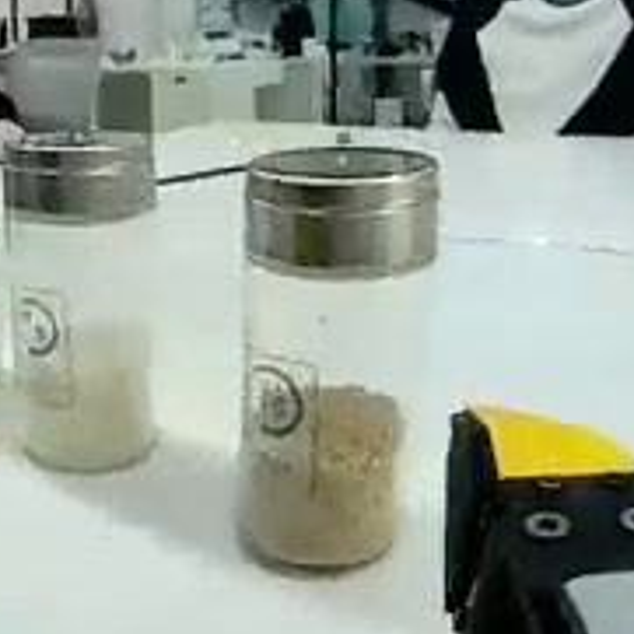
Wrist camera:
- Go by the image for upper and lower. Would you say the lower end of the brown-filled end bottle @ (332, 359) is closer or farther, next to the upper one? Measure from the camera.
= Farther.
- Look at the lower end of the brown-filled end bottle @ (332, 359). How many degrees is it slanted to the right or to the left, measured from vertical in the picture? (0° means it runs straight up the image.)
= 2° left.
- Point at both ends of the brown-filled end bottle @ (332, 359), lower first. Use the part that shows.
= (319, 572) and (331, 145)
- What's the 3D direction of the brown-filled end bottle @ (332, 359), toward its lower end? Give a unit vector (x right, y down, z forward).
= x=0.01, y=0.94, z=0.35
